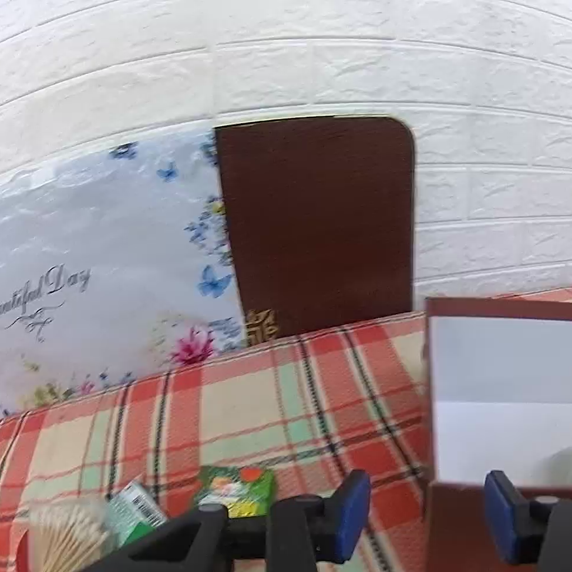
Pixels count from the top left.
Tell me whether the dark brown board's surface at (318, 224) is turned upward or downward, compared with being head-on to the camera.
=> down
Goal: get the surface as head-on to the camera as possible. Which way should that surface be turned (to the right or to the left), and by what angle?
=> turn it left by 13°
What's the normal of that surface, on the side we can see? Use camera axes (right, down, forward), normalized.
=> x=0.17, y=0.33, z=-0.93
